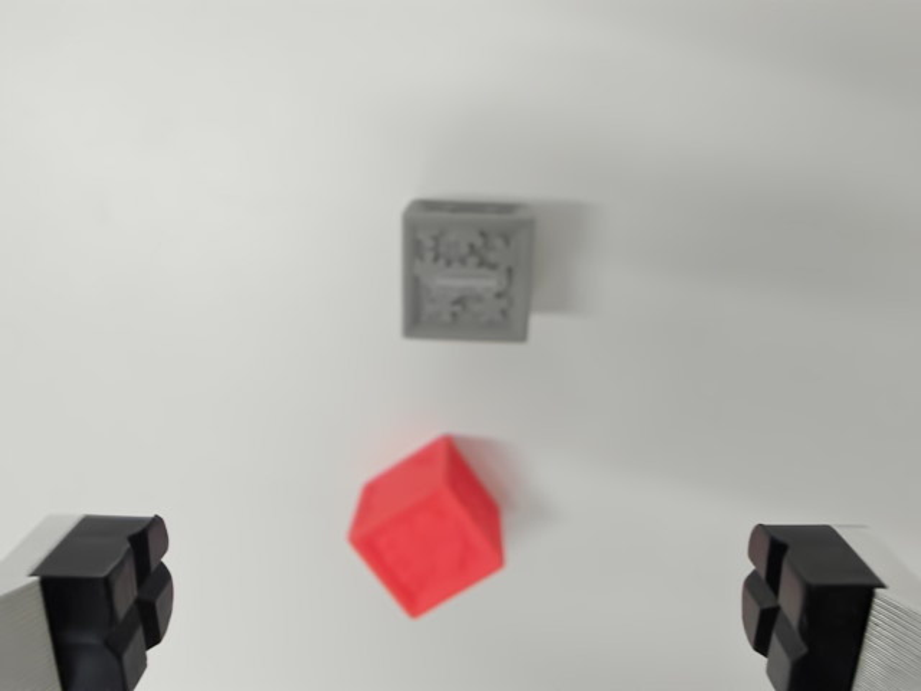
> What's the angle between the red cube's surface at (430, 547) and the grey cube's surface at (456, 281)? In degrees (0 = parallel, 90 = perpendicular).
2°
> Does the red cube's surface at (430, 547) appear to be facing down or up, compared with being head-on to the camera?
Down
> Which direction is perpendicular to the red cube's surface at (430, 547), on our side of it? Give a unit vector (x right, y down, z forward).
(-0.05, 0.24, -0.97)
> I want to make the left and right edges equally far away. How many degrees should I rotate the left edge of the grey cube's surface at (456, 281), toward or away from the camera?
Turn it toward the camera by 1°
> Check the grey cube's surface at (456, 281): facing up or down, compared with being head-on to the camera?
Down
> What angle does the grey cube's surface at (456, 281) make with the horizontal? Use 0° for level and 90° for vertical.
2°
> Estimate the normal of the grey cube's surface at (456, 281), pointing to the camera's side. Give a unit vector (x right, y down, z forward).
(-0.01, 0.26, -0.96)
